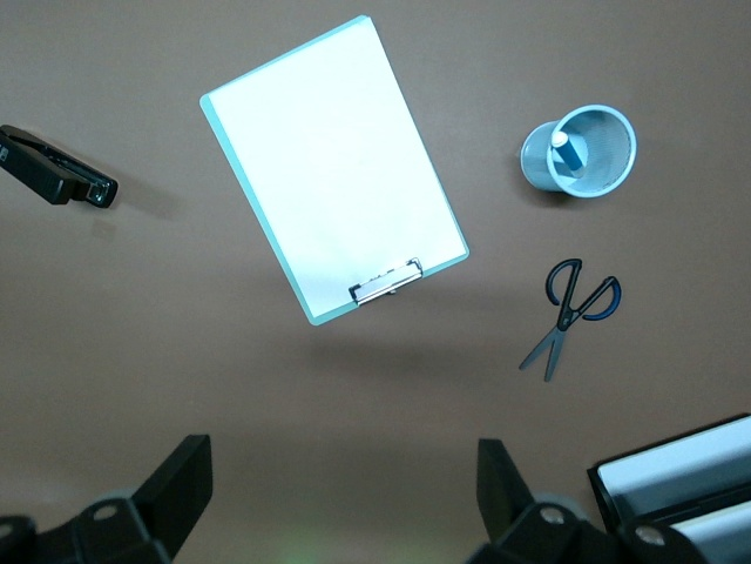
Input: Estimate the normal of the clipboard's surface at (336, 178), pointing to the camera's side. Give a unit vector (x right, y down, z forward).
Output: [-0.02, 0.18, -0.98]
